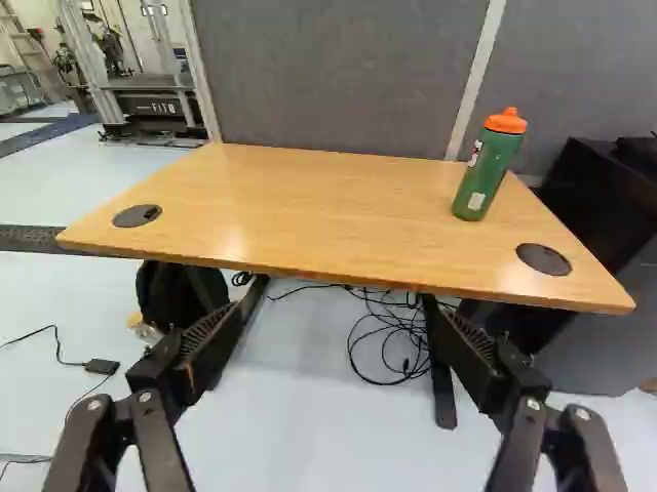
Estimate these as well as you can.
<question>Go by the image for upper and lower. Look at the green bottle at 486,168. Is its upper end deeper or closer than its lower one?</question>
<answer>Closer</answer>
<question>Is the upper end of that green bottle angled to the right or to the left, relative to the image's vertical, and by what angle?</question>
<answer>22° right</answer>
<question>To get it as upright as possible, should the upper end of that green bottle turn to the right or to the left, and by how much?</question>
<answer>0°</answer>
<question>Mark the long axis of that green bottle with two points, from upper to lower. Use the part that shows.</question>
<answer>511,107 and 465,220</answer>
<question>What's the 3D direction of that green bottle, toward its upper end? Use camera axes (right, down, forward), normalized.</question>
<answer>(0.00, -0.78, -0.62)</answer>
